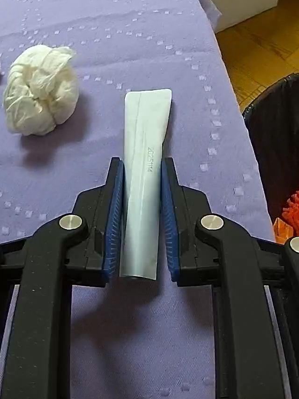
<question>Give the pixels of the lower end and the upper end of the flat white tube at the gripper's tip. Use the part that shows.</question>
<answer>(x=139, y=279) and (x=144, y=87)</answer>
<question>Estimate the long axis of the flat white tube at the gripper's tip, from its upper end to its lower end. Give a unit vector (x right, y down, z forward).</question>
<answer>[-0.01, 0.95, -0.30]</answer>
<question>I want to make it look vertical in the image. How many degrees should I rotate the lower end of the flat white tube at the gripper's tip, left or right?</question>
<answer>turn it right by 1°</answer>
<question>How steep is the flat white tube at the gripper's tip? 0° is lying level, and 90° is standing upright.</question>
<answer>2°</answer>
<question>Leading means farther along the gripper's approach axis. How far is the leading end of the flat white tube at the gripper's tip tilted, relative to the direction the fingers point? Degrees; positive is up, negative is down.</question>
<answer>37</answer>
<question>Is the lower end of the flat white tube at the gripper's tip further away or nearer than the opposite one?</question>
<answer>nearer</answer>
